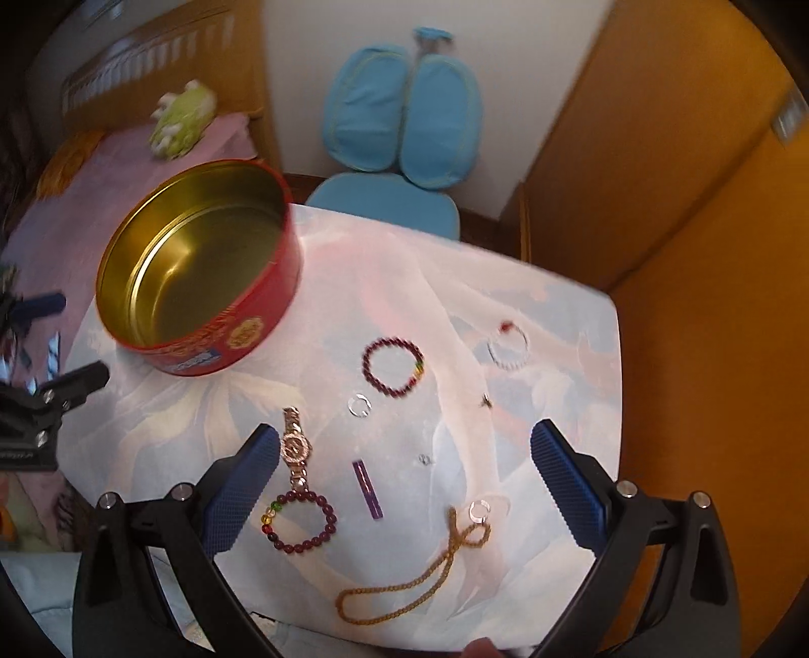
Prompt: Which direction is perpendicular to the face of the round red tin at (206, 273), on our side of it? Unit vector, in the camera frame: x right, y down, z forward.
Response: (0.12, -0.39, -0.91)

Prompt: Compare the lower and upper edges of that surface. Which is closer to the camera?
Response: lower

